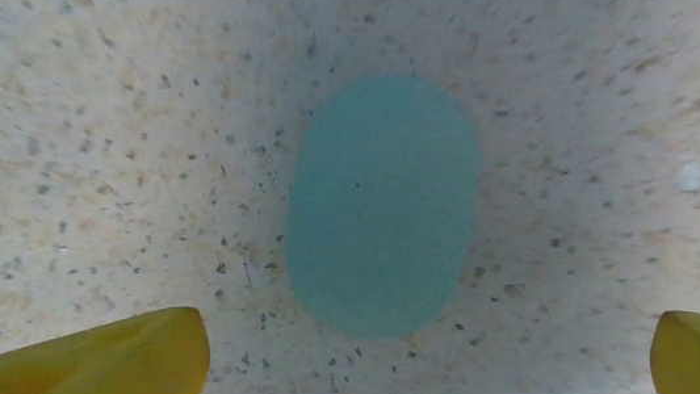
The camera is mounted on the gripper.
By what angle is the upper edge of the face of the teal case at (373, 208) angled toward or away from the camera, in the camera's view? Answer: toward by 7°
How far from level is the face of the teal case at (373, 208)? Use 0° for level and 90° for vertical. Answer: 1°
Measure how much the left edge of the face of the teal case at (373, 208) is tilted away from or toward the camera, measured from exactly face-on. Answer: away by 5°
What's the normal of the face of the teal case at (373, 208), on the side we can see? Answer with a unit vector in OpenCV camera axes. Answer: x=-0.13, y=0.10, z=-0.99
